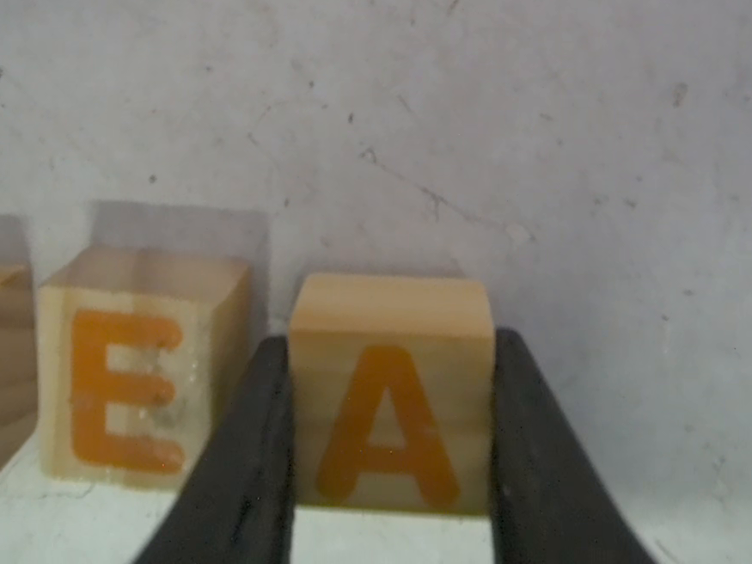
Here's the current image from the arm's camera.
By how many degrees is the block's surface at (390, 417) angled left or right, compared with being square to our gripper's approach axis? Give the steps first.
Normal (right, down, forward): x=-0.09, y=0.40, z=-0.91
Fingers: x=0.02, y=-0.74, z=0.67
Result: Left by 4 deg
